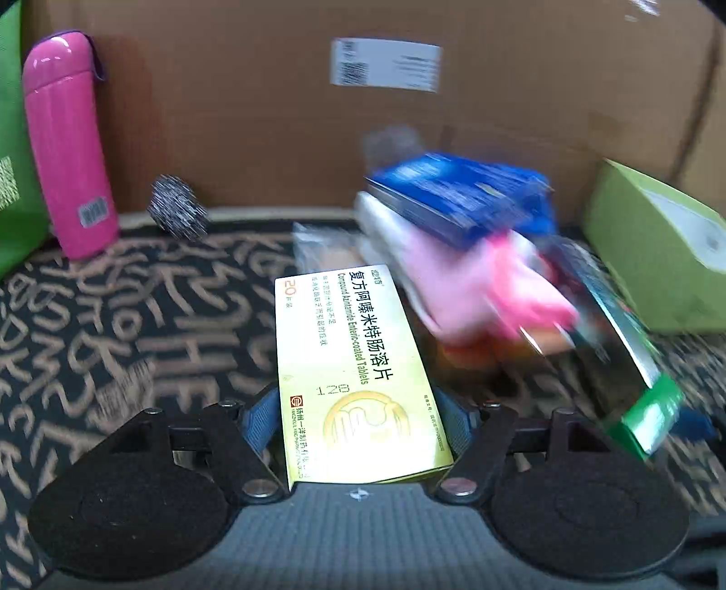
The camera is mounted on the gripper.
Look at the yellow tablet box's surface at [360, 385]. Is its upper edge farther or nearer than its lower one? farther
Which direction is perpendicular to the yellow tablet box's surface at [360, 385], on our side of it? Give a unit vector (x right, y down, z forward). (-0.06, -0.66, -0.75)
